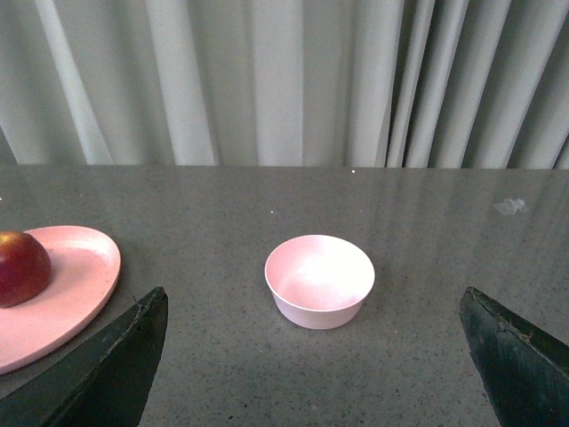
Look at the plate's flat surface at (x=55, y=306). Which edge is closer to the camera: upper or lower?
The lower edge
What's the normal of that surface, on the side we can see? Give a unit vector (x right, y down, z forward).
(-0.01, -0.84, -0.55)
